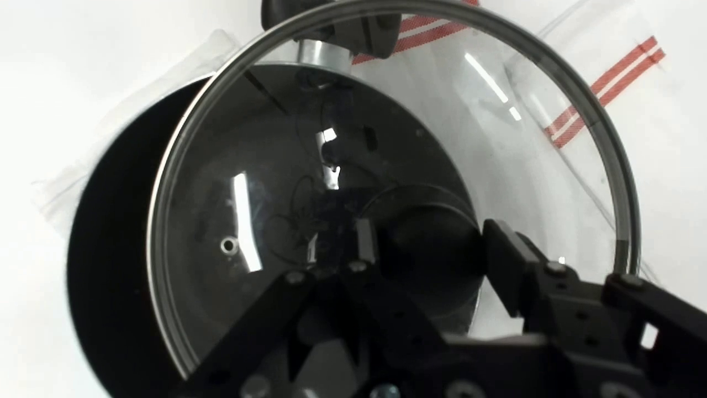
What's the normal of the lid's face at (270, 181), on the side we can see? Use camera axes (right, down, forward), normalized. (0.10, 0.00, -1.00)
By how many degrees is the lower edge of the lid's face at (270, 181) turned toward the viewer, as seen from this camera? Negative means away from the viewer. 3
